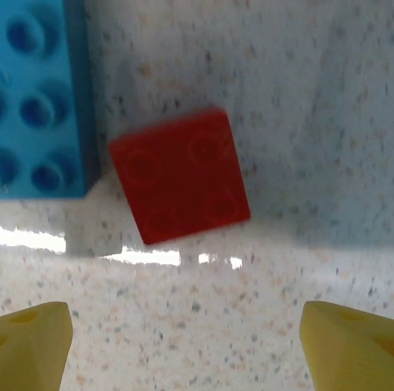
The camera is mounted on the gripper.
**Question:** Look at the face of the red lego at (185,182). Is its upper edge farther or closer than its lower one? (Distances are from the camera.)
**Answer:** closer

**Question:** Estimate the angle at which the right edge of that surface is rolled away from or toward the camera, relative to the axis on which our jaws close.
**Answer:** 1° away

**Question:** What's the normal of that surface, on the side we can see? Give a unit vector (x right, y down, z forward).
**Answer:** (0.07, 0.31, -0.95)

